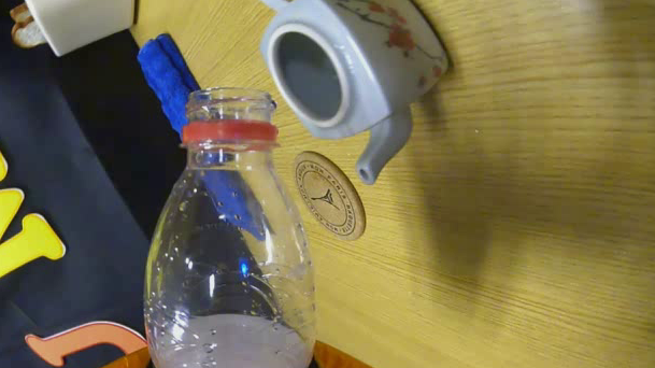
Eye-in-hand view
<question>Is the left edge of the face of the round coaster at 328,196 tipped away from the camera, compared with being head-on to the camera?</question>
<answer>yes</answer>
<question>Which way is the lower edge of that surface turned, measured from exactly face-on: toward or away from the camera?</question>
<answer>away</answer>
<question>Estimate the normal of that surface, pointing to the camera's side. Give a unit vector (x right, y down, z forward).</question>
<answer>x=-0.73, y=0.51, z=-0.45</answer>
